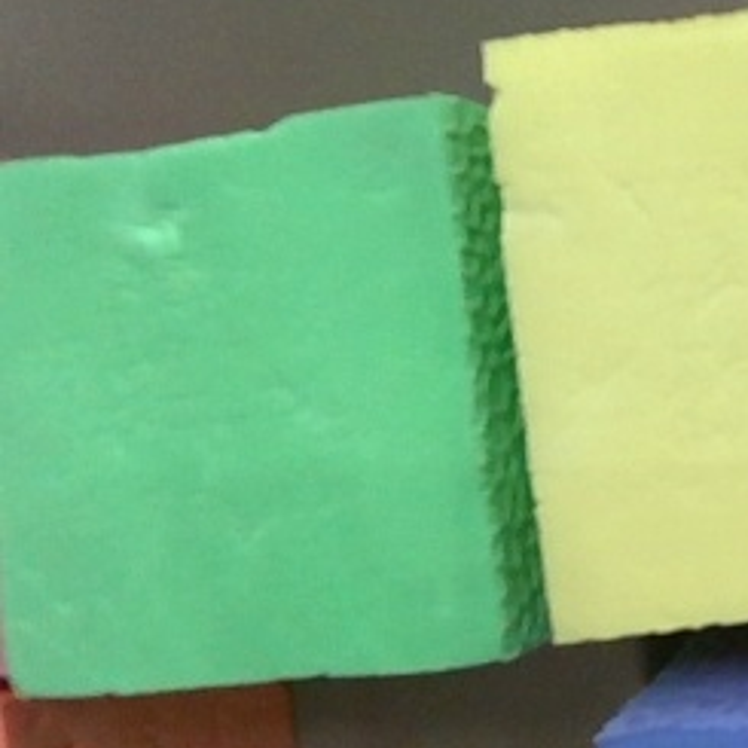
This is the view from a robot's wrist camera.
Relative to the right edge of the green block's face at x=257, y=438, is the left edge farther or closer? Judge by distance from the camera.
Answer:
Farther.
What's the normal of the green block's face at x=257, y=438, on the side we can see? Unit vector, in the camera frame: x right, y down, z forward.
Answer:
x=-0.54, y=0.04, z=-0.84
